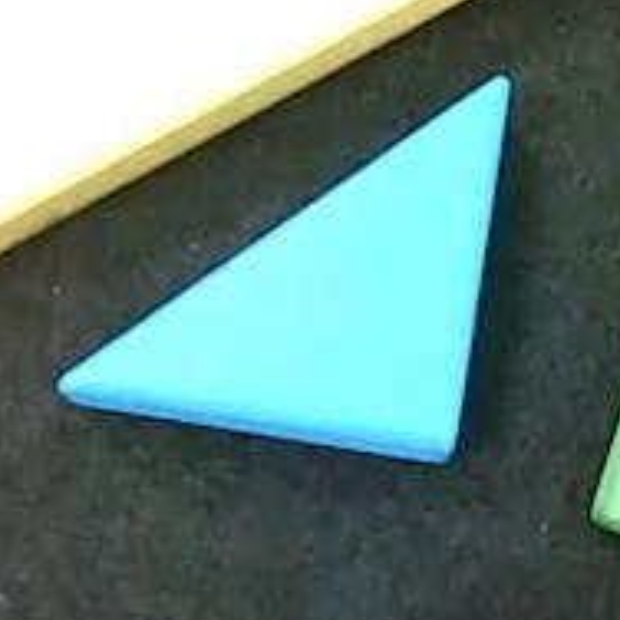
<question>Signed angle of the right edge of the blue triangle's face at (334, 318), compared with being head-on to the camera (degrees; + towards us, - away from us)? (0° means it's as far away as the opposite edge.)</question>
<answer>2</answer>
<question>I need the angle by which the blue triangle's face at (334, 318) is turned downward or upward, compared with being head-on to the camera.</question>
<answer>13° upward.</answer>
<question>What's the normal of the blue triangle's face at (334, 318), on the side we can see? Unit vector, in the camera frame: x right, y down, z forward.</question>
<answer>x=-0.05, y=-0.22, z=-0.97</answer>
